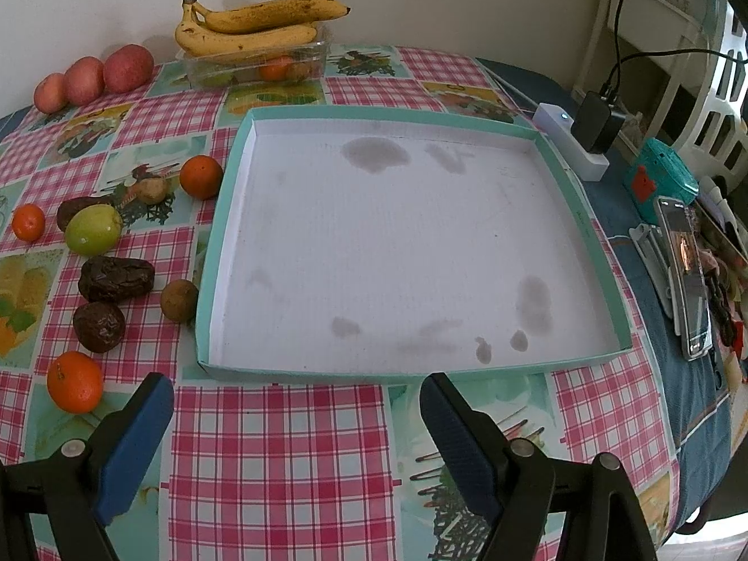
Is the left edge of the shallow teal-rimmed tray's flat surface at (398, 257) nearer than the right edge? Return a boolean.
True
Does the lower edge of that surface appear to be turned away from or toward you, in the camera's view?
Toward me
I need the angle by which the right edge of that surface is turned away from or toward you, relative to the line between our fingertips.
3° toward me
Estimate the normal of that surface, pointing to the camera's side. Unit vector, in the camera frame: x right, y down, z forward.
(0.14, -0.50, -0.86)
